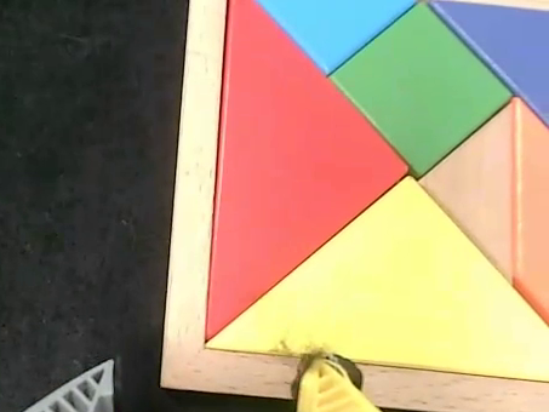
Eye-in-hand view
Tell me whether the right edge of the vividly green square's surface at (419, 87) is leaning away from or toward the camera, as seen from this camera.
away from the camera
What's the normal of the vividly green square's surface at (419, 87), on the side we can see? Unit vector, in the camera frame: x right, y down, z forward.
[0.19, -0.25, -0.95]
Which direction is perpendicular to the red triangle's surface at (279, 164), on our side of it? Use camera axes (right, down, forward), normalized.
[0.22, -0.26, -0.94]
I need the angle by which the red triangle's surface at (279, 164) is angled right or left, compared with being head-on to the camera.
14 degrees right
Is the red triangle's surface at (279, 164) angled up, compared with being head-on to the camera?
yes
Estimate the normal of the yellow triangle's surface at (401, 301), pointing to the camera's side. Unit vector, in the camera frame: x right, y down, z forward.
[0.21, -0.24, -0.95]
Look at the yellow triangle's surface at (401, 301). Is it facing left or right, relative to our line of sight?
right
